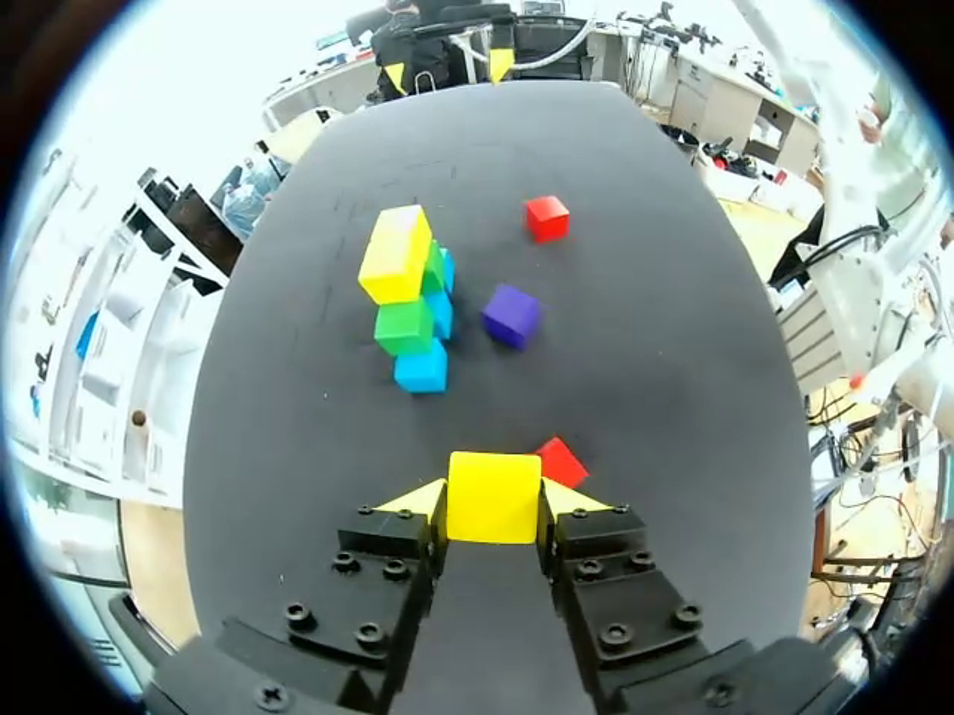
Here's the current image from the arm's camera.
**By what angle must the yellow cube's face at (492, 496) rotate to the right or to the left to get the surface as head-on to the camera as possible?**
Turn it right by 1°

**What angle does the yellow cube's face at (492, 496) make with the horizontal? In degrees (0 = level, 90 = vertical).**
12°

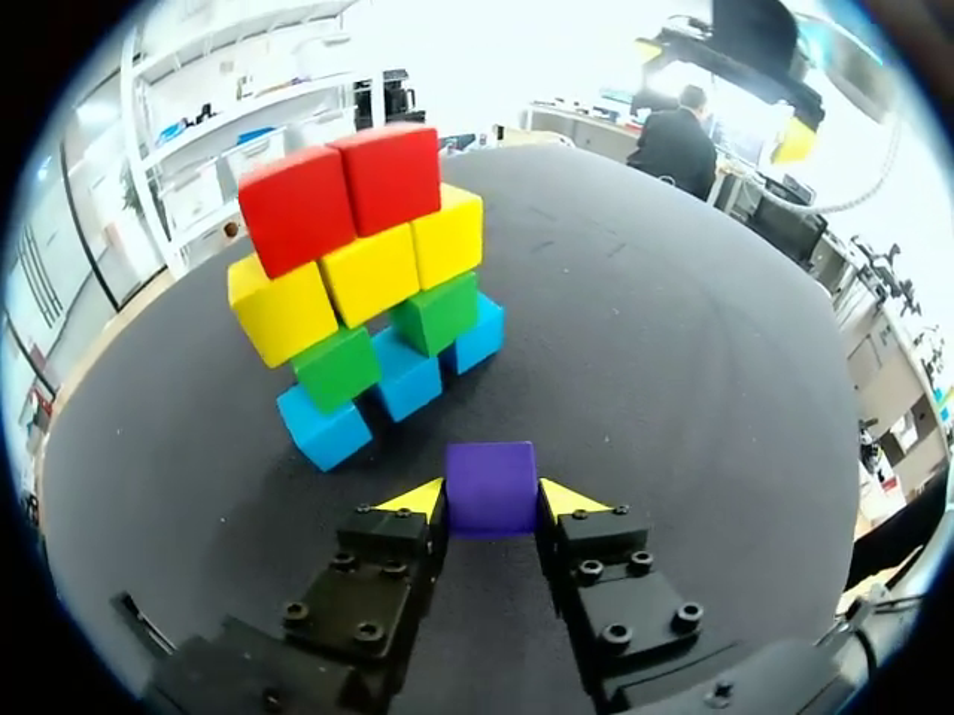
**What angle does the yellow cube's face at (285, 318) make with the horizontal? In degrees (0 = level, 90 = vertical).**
87°

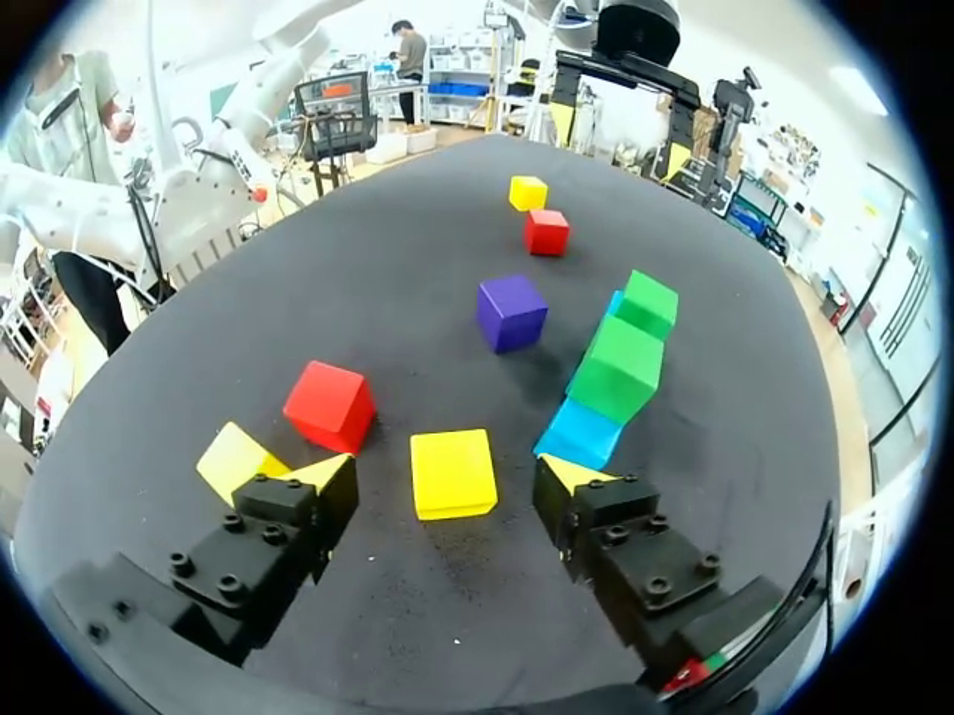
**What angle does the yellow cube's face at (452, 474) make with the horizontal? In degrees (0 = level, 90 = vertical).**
1°

